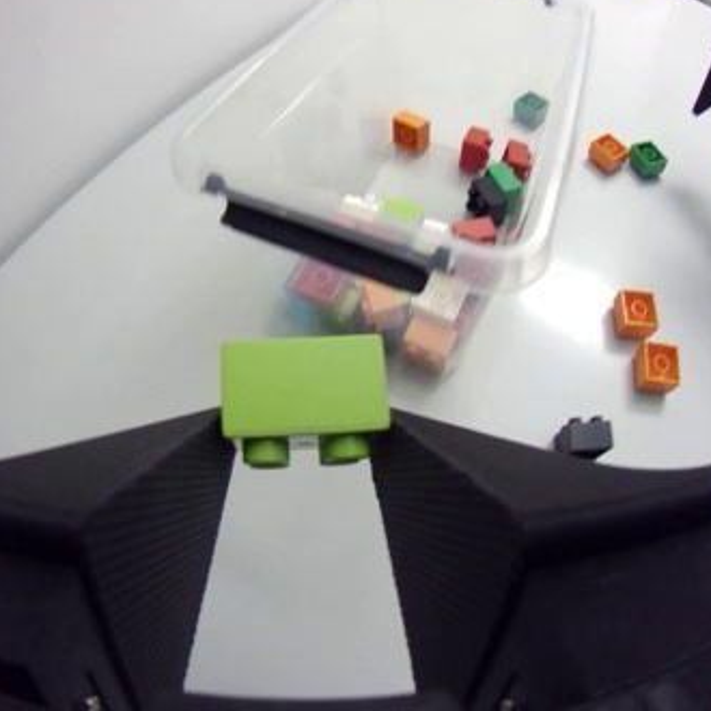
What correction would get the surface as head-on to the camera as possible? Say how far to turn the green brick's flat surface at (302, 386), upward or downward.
turn it 13 degrees down

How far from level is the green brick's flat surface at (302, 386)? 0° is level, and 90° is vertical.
12 degrees

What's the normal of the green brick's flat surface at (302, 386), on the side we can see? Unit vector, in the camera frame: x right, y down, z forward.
(0.09, -0.29, -0.95)

